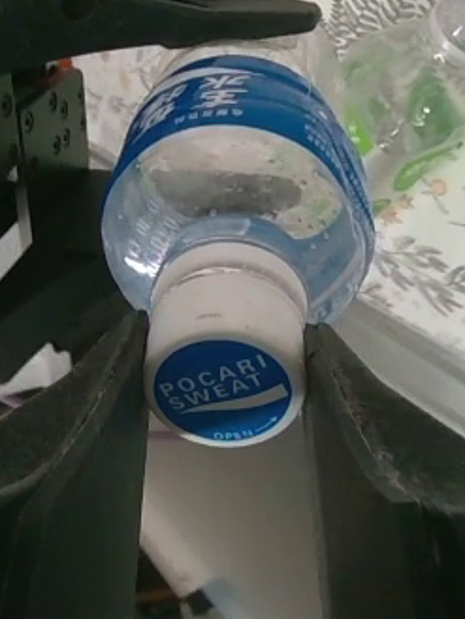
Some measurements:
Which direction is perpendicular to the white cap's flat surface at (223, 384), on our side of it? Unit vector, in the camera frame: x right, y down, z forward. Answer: [-0.04, 0.54, -0.84]
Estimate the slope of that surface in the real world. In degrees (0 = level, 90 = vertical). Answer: 53°
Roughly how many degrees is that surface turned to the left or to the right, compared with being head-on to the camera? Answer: left by 4°
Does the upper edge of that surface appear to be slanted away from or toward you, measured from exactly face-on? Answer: toward
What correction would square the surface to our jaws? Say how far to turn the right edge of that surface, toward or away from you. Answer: turn it away from me by 2°
